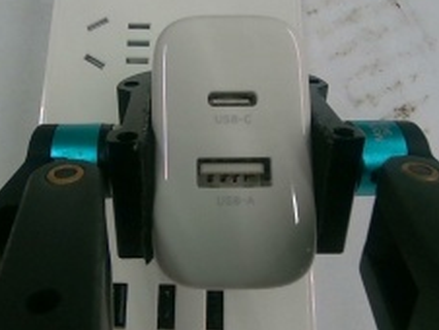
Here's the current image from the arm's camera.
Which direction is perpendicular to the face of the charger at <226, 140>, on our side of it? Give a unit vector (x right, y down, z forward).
x=0.06, y=-0.11, z=-0.99
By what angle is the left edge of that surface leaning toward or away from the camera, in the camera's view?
4 deg toward the camera
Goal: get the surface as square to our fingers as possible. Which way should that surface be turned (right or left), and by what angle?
Turn it 2 deg right
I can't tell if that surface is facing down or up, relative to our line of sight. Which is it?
Up
